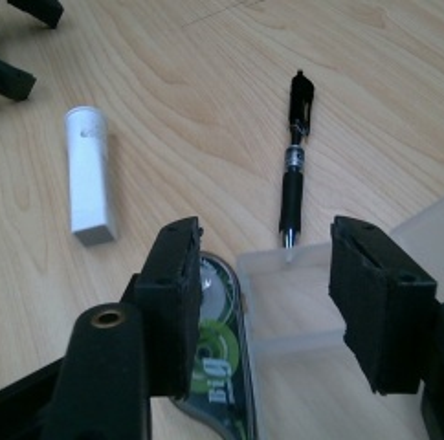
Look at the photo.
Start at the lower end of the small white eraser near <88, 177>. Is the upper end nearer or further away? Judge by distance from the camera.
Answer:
Further away.
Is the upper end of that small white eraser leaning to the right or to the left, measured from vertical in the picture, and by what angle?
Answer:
Left by 5 degrees.
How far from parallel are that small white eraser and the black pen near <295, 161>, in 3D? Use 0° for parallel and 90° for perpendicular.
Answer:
23 degrees.
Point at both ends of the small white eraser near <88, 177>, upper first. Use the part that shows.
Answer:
<83, 107> and <94, 244>
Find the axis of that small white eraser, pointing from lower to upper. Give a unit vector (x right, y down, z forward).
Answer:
[-0.23, -0.83, 0.50]
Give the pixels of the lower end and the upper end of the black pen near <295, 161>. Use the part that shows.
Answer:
<286, 246> and <303, 70>
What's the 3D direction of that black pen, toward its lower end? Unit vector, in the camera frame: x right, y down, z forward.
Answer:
[-0.17, 0.83, -0.54]
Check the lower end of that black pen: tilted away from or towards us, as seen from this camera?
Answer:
Towards.
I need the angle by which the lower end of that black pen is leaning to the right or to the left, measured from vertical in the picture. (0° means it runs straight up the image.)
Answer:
Left by 5 degrees.
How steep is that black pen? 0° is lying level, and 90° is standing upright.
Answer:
1 degree.
